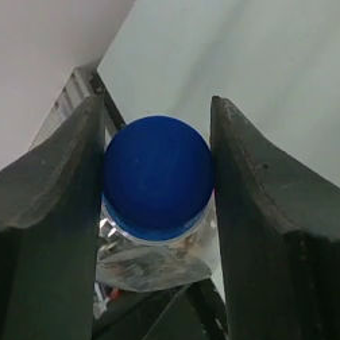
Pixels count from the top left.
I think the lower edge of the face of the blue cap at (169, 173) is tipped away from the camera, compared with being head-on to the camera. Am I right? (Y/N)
N
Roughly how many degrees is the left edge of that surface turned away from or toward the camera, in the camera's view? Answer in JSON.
{"direction": "toward", "degrees": 1}
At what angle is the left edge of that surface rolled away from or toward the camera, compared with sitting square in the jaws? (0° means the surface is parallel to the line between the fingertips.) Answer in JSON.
{"direction": "toward", "degrees": 1}
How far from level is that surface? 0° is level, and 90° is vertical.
51°.
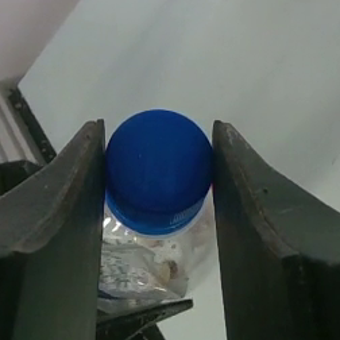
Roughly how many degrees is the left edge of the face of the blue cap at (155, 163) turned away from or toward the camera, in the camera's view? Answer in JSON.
{"direction": "toward", "degrees": 6}
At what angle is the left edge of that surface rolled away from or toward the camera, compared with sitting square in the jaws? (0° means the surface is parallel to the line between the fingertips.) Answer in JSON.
{"direction": "toward", "degrees": 7}
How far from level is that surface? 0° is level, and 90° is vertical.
45°.
